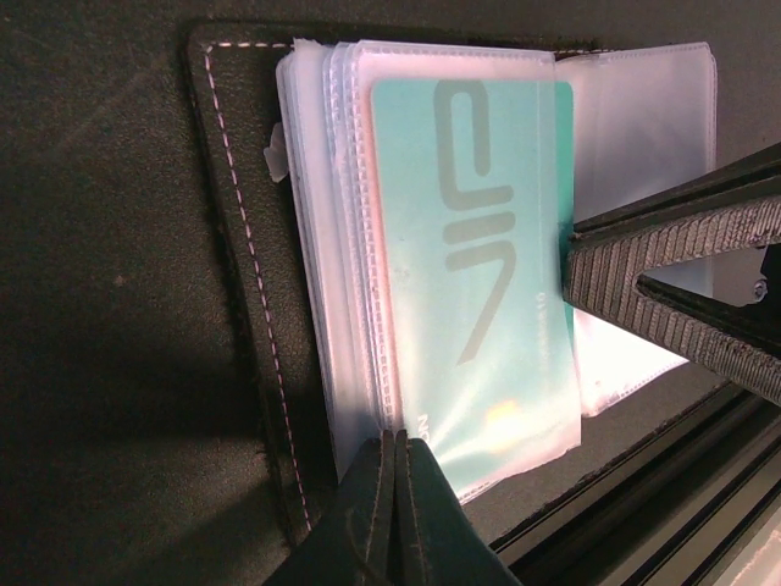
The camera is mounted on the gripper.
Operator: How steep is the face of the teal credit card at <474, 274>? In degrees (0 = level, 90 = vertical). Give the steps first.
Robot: Normal (right, down, forward): [0.58, 0.11, -0.81]
Up: [0.55, 0.12, -0.83]
Result: 2 deg
